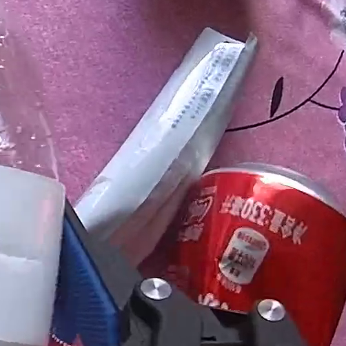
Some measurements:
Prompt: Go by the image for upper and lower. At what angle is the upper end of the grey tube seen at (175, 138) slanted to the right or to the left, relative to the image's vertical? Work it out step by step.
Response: Ends: upper (233, 25); lower (104, 244)
Result: Right by 30 degrees.

